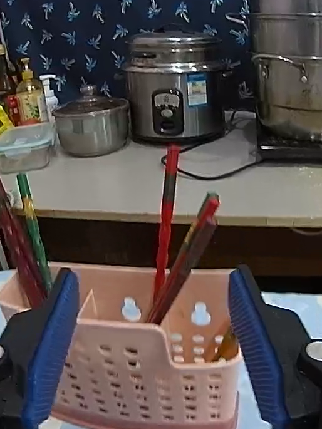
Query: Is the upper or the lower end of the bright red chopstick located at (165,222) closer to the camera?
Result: Upper
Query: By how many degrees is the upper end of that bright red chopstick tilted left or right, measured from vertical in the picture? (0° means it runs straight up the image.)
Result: Right by 6 degrees
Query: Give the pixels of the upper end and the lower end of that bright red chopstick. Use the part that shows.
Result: (173,144) and (157,300)
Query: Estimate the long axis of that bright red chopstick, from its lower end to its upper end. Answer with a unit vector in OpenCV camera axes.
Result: (0.10, -0.99, -0.12)
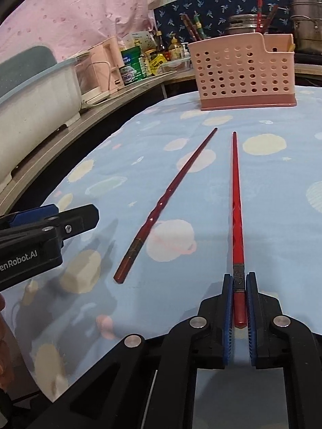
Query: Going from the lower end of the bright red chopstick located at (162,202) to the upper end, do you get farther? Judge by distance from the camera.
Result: Yes
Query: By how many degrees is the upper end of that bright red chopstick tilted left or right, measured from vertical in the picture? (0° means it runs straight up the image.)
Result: Right by 33 degrees
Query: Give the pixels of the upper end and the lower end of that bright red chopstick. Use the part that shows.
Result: (216,128) and (117,282)
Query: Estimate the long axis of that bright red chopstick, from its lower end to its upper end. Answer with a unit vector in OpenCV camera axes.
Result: (0.45, -0.73, 0.52)
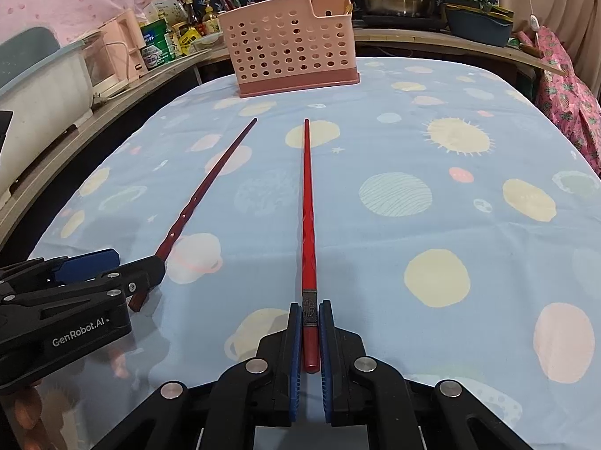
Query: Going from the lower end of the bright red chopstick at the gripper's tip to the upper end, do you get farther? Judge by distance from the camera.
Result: Yes
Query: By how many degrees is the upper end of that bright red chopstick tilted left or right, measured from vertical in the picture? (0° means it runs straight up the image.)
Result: Left by 1 degree
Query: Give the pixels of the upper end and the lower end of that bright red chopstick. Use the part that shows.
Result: (306,118) and (311,373)
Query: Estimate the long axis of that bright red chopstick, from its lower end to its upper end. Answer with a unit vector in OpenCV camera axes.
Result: (0.01, -0.68, 0.73)
